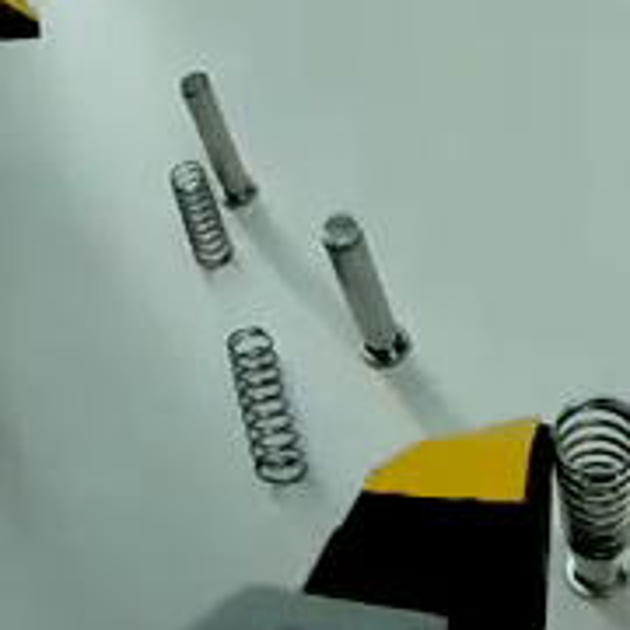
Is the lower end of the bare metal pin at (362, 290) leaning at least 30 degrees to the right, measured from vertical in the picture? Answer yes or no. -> No
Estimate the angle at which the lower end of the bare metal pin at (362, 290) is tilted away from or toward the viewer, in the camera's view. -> 52 degrees away
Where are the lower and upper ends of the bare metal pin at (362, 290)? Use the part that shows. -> (393, 364) and (334, 215)
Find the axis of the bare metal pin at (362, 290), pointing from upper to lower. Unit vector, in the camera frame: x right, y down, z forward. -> (0.27, 0.56, 0.78)
